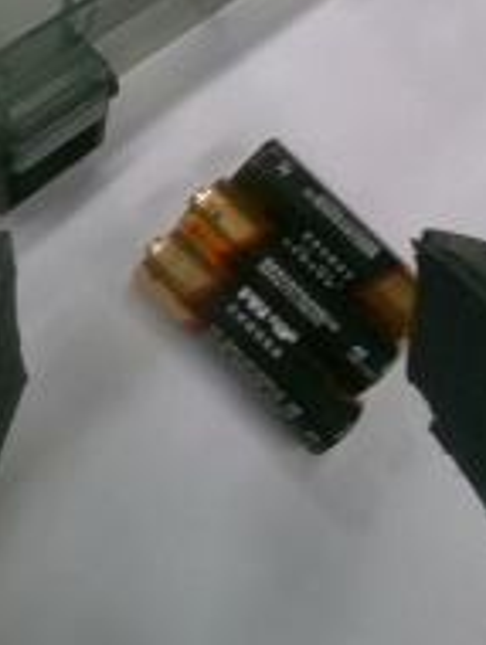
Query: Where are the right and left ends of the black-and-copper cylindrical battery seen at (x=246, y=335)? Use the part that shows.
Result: (x=345, y=432) and (x=153, y=244)
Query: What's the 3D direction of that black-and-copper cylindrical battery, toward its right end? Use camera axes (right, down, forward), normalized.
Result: [0.71, 0.70, 0.07]
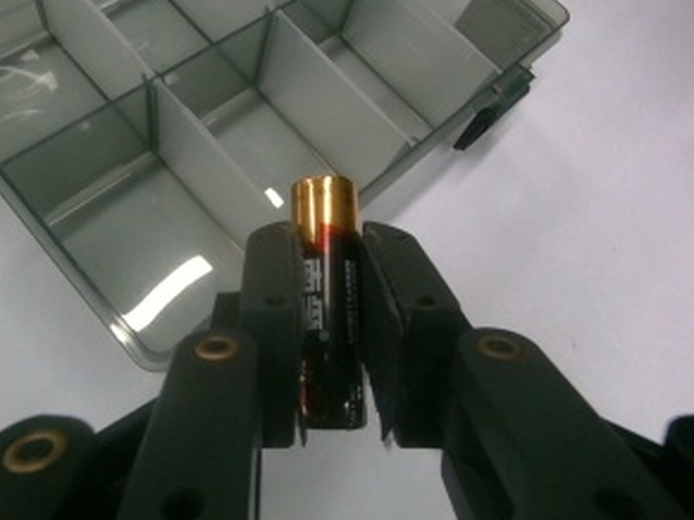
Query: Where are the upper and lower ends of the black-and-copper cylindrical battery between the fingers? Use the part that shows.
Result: (x=326, y=177) and (x=335, y=428)
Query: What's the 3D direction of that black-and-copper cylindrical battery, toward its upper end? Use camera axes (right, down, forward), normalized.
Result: [-0.04, -0.98, 0.18]
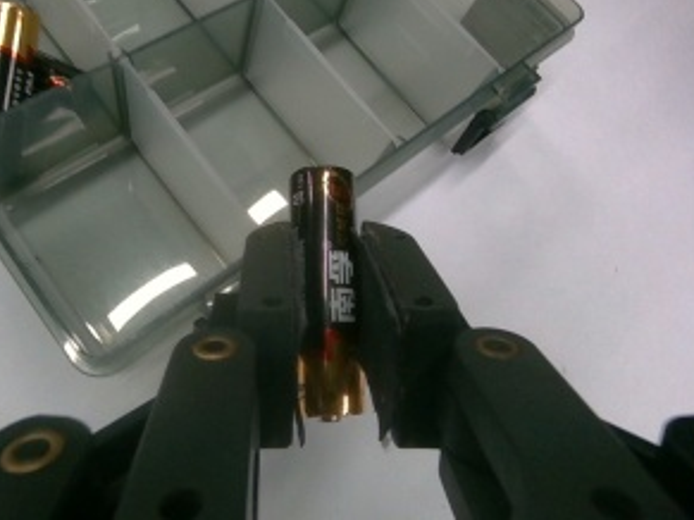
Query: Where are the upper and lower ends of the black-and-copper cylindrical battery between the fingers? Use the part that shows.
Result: (x=324, y=167) and (x=332, y=421)
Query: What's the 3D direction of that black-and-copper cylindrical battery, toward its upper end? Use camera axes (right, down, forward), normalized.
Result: [-0.04, -0.96, 0.29]
